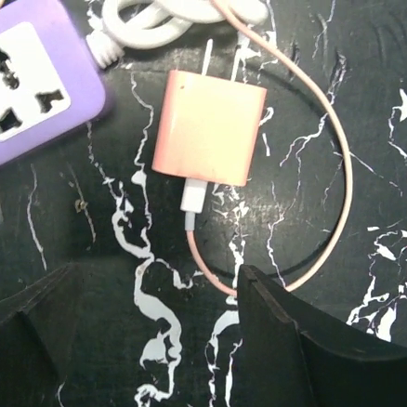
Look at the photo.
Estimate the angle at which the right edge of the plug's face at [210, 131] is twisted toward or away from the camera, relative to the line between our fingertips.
3 deg away from the camera
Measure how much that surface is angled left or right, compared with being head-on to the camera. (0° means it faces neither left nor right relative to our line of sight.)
8 deg right
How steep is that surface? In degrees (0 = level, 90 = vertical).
1 deg
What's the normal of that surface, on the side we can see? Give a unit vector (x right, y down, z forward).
(0.12, 0.21, -0.97)
